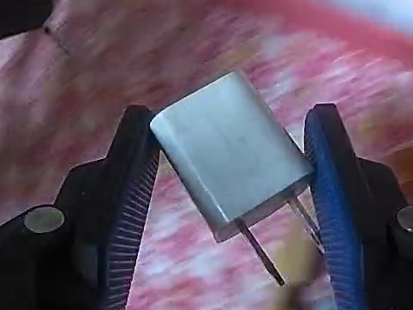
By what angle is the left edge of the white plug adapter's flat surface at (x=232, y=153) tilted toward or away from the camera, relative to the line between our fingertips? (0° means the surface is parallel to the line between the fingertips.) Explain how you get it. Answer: Normal (right, down, forward): [-0.10, -0.29, -0.95]
Line between the fingertips: [1.00, 0.01, -0.05]
Result: 3° away
